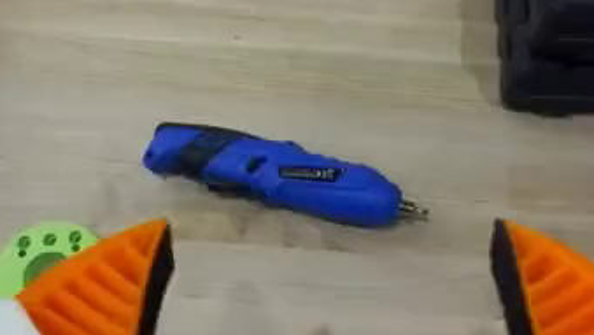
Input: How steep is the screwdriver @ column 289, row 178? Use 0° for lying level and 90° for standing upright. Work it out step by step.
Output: Ends: right column 426, row 216; left column 148, row 139
Axis, left to right (right, down, forward): (0.95, 0.26, -0.18)
Up: (-0.03, -0.40, -0.92)
Result: 2 deg
